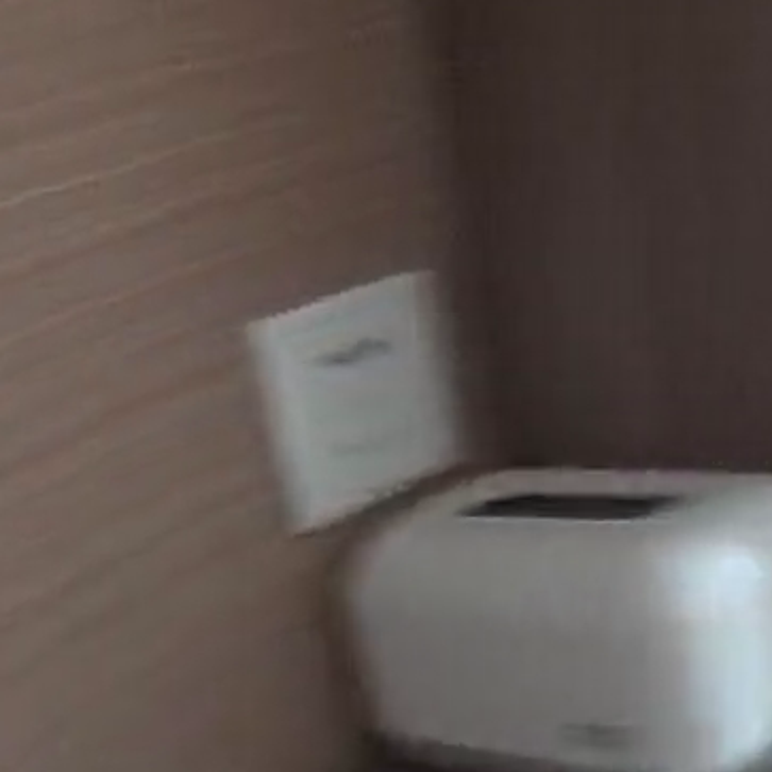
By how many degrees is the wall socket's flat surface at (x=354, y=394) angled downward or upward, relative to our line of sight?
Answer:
4 deg upward
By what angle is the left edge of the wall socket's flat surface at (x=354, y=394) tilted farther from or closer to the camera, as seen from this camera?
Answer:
38 deg closer to the camera
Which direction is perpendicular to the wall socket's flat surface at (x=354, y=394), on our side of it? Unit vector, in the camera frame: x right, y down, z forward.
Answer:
[0.64, -0.05, -0.77]
